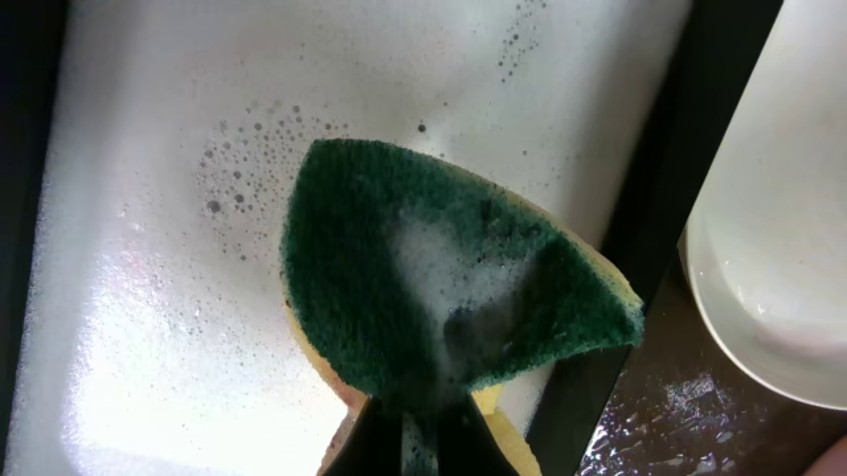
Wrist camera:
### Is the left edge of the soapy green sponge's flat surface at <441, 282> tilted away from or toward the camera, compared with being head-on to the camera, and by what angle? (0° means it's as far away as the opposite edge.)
Toward by 4 deg

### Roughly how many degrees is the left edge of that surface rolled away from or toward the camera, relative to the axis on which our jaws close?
Toward by 2 deg

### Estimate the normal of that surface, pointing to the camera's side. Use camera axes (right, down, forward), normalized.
[0.04, -0.10, -0.99]

